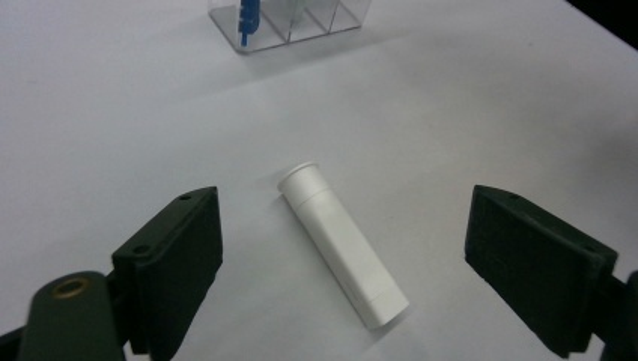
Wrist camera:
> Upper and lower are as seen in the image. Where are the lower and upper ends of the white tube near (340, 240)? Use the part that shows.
(390, 320) and (294, 168)
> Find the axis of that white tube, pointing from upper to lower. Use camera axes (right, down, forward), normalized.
(0.52, 0.80, -0.30)
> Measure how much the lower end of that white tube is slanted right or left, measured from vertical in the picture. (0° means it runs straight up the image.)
32 deg right
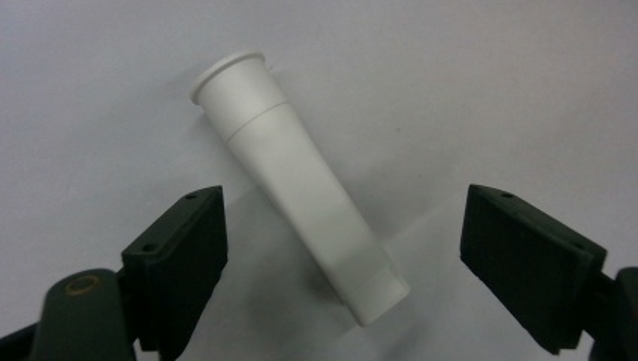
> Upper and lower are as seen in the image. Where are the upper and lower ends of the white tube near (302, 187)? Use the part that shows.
(215, 63) and (388, 310)
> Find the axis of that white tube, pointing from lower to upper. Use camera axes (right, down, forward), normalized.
(-0.57, -0.82, -0.05)
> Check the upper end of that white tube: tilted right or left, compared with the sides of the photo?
left
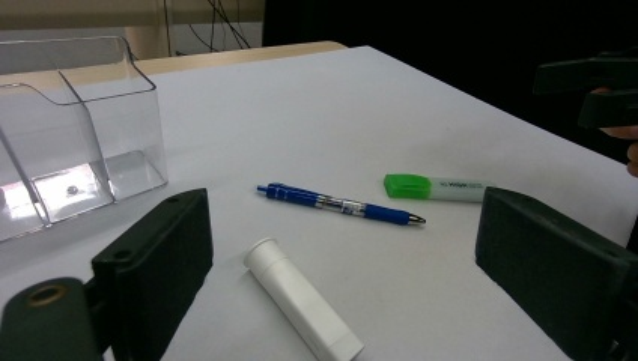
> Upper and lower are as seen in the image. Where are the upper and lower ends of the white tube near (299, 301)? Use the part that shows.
(251, 247) and (352, 359)
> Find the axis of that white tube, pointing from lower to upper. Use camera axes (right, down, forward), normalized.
(-0.69, -0.56, 0.46)
